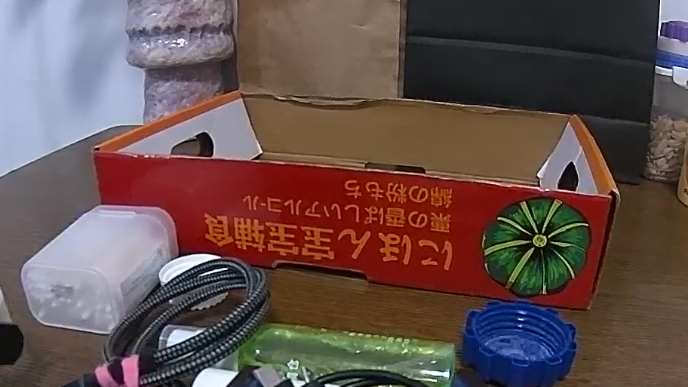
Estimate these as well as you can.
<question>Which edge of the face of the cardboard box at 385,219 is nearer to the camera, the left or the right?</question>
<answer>the right edge</answer>
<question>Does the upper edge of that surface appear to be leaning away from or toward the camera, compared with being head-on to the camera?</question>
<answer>toward the camera</answer>
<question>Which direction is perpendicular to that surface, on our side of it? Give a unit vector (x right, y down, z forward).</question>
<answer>(-0.28, 0.36, -0.89)</answer>
